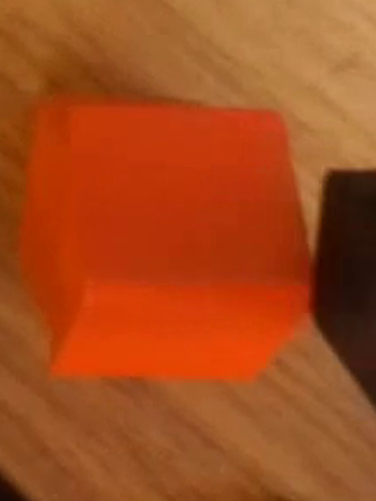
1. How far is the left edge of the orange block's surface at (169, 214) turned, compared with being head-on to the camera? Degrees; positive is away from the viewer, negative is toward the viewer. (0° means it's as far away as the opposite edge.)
-14
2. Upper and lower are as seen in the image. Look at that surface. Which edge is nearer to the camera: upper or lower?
lower
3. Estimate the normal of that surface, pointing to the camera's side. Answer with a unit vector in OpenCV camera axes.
(0.22, -0.49, -0.84)
